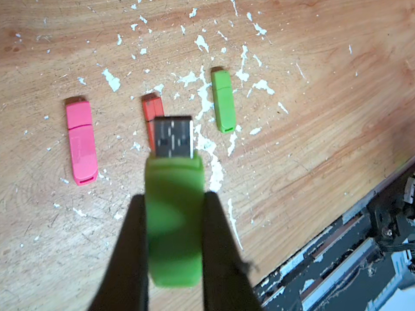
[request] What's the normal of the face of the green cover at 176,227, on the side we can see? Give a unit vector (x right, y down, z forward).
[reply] x=0.11, y=0.34, z=-0.94
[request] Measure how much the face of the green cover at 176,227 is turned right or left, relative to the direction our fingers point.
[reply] right by 1 degree
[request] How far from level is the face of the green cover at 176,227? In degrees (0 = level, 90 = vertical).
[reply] 27 degrees
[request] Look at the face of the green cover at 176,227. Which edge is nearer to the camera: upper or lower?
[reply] the upper edge
